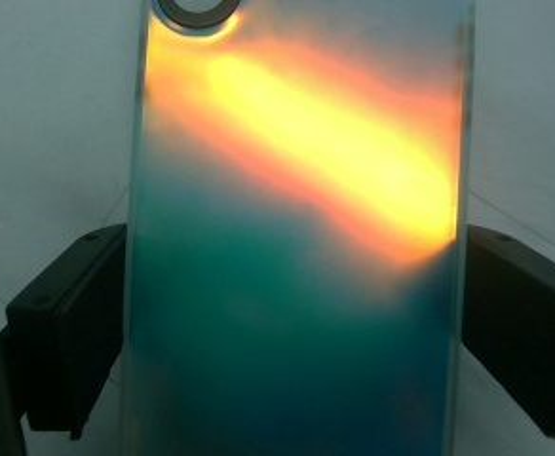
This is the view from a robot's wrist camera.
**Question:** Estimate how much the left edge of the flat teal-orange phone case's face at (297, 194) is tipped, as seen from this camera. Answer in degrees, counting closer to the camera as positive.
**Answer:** 6

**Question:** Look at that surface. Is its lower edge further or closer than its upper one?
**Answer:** Closer

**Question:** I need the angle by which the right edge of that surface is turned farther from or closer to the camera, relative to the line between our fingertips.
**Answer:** Closer by 1 degree

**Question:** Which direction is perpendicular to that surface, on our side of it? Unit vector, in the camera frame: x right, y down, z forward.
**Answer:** [0.05, -0.07, -1.00]

